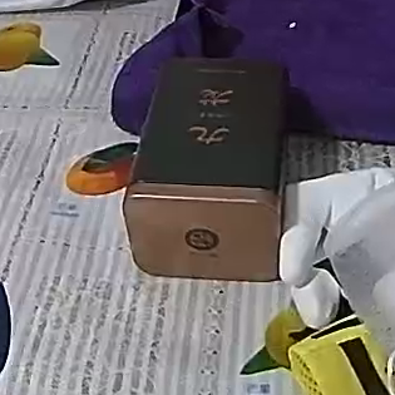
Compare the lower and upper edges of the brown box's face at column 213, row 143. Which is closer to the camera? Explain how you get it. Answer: Normal (right, down, forward): (-0.08, -0.69, -0.72)
Result: Lower.
